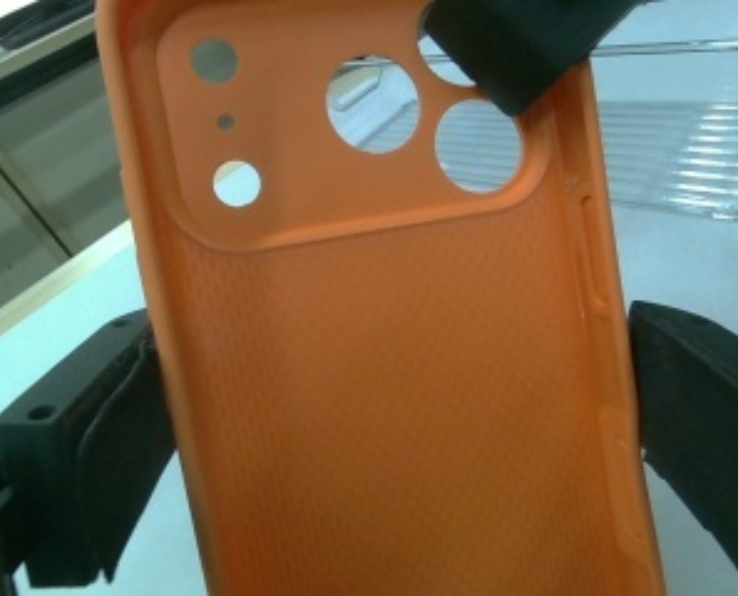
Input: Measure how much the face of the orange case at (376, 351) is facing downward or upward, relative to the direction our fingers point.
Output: up by 16°
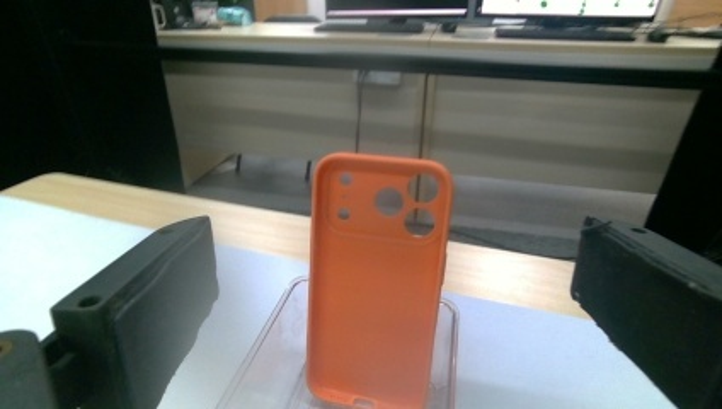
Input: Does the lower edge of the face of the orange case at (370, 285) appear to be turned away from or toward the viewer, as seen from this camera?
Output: away
